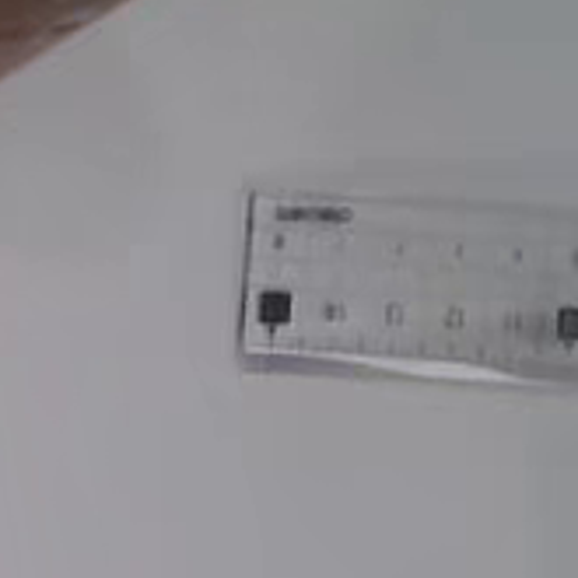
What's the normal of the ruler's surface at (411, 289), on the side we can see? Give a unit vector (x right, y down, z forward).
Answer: [0.55, -0.13, -0.82]
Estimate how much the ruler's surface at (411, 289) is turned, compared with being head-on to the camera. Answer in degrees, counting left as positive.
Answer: -37
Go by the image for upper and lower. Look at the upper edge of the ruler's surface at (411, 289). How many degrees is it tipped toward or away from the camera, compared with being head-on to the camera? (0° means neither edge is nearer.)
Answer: 9 degrees away from the camera
